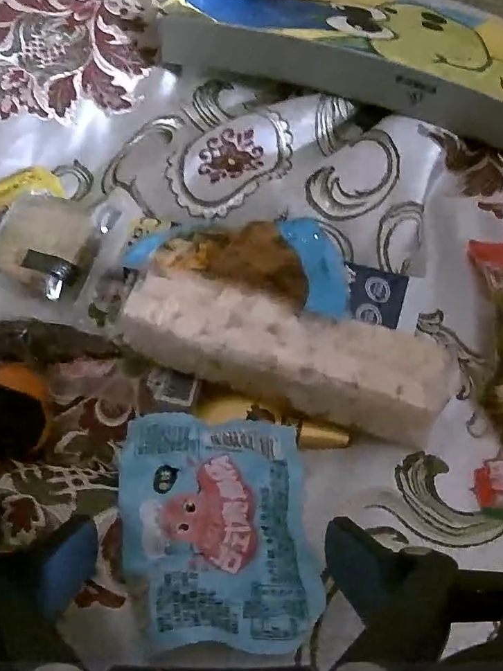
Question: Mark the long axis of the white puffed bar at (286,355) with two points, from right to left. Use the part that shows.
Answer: (447,409) and (122,305)

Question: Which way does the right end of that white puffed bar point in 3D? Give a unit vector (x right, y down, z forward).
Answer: x=0.95, y=0.29, z=-0.11

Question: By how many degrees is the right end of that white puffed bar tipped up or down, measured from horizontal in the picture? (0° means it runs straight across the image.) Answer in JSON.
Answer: {"direction": "down", "degrees": 18}

